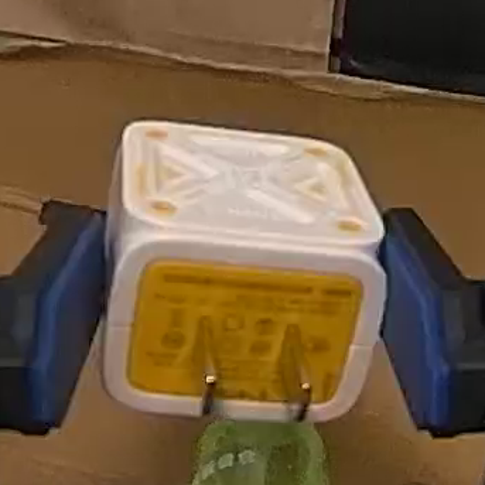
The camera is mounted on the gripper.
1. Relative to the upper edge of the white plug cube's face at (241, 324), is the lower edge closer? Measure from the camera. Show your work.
Normal (right, down, forward): [0.11, 0.38, -0.92]
Result: no
